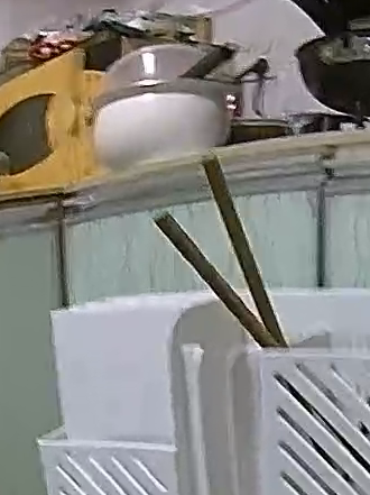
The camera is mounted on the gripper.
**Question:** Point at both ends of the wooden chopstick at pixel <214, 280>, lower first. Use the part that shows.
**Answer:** <271, 348> and <158, 213>

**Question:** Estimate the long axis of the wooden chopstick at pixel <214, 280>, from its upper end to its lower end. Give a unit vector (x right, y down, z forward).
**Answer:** x=0.64, y=0.76, z=0.04

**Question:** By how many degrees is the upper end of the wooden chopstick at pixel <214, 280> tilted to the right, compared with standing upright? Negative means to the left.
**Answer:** -36

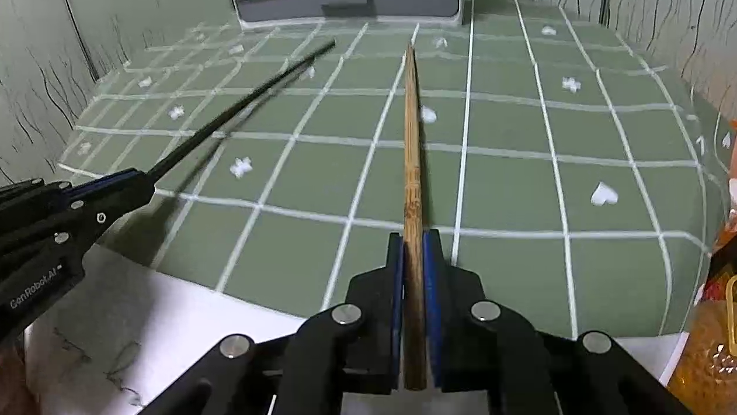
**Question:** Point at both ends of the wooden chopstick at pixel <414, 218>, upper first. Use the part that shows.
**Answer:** <411, 45> and <416, 390>

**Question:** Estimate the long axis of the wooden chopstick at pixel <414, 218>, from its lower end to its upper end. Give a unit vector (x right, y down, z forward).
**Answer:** x=0.08, y=-0.73, z=0.68

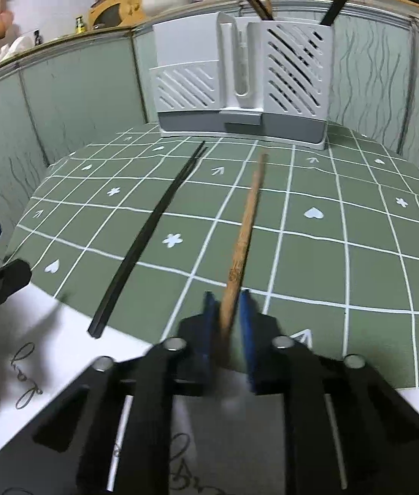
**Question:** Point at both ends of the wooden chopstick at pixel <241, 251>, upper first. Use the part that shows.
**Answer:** <262, 152> and <218, 349>

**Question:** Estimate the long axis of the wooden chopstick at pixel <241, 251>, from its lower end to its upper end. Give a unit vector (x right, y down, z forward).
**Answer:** x=0.26, y=-0.74, z=0.62

